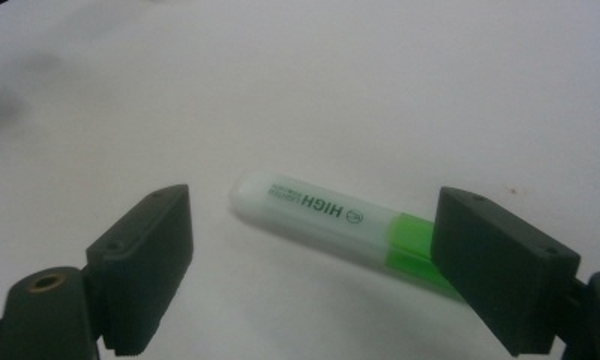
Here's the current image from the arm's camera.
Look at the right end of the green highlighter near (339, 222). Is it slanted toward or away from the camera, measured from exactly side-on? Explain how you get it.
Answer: Ends: right (460, 265); left (234, 183)
Axis, left to right (right, down, forward): (0.89, 0.29, -0.36)
Result: toward the camera
